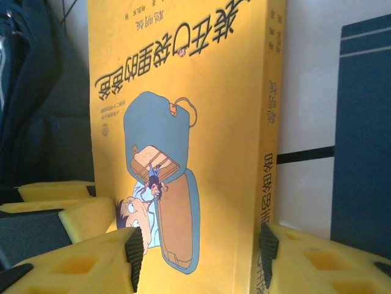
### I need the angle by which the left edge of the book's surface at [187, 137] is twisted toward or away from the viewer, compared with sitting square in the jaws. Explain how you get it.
Normal (right, down, forward): (-0.67, 0.02, -0.74)
Line between the fingertips: (1.00, -0.02, -0.01)
Result: Away by 41°.

